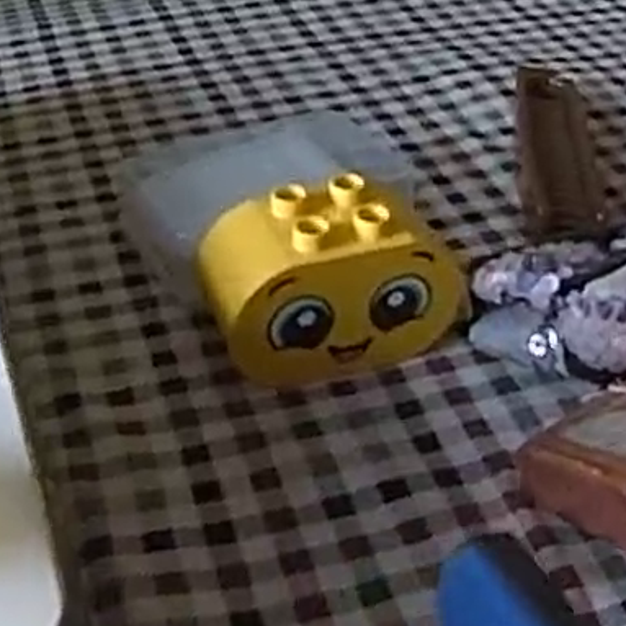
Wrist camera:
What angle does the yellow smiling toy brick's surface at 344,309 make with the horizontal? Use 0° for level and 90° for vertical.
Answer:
88 deg.
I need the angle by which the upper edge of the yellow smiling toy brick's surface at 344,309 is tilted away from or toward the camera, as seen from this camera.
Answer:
37 deg toward.
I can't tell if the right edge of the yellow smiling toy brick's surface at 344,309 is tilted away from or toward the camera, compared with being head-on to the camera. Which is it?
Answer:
Away.
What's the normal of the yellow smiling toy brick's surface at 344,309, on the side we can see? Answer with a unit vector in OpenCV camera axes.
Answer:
(0.35, 0.56, -0.75)
